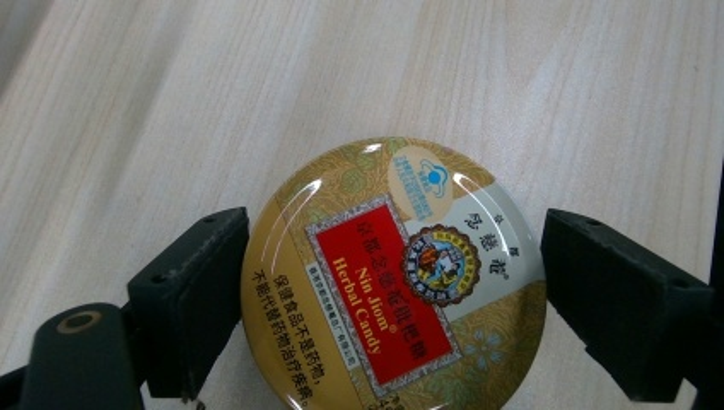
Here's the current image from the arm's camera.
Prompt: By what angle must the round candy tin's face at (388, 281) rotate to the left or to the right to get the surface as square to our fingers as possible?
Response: turn it to the left by 3 deg

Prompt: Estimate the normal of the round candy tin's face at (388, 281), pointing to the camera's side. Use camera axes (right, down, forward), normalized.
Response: (0.04, -0.16, -0.99)

